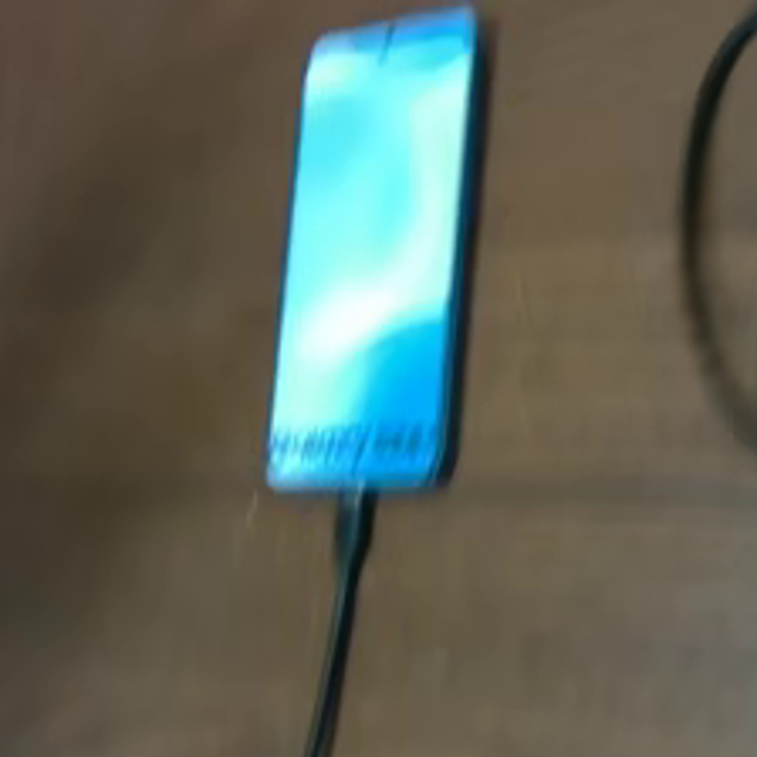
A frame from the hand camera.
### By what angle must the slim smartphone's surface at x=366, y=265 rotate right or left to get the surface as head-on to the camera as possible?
Turn it right by 43°.

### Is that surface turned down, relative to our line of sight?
No.

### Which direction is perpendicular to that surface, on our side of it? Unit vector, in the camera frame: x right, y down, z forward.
x=-0.64, y=-0.24, z=-0.73

